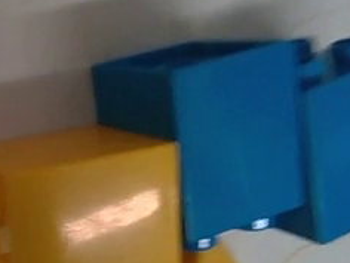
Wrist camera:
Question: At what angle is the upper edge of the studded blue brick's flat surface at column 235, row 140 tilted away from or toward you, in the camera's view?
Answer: Toward me by 12°.

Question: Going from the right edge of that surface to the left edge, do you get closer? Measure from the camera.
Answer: Yes.

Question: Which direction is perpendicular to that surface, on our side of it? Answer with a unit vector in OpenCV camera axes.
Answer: (0.61, 0.14, -0.78)

